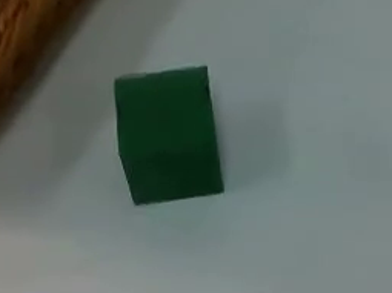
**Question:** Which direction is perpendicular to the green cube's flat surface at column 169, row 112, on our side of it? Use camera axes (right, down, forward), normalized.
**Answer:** [-0.11, -0.58, -0.81]

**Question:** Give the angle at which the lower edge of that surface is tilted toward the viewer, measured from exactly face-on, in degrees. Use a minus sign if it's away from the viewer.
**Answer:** 38

